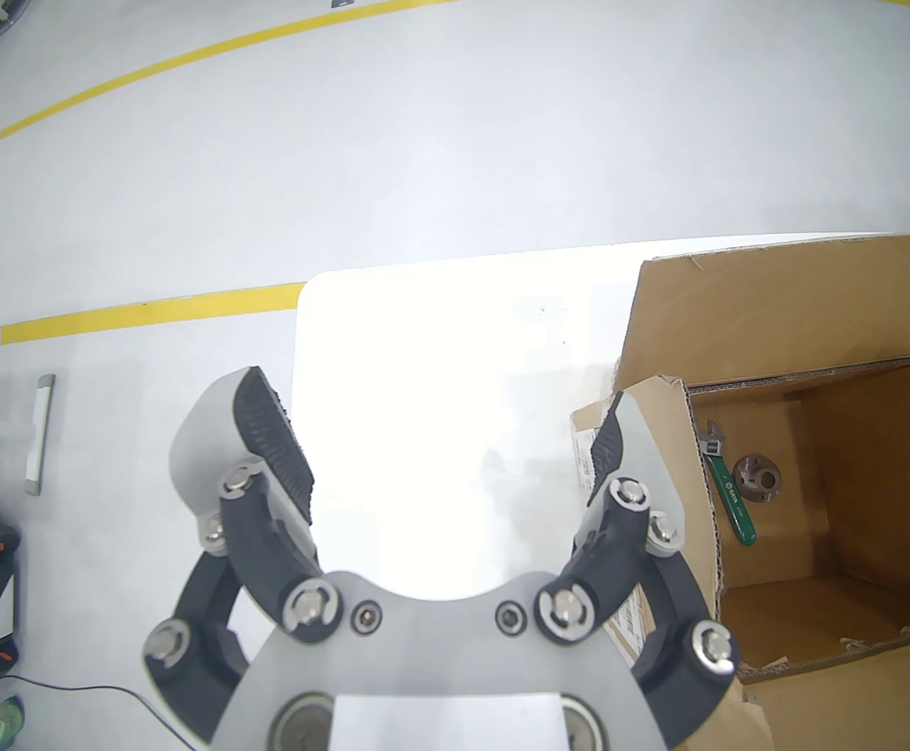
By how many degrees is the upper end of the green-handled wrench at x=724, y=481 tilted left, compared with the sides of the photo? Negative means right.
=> 21
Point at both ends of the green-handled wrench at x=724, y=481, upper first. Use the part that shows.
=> x=701, y=423 and x=749, y=545
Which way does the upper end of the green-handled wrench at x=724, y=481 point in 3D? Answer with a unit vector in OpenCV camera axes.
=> [-0.25, -0.93, 0.26]
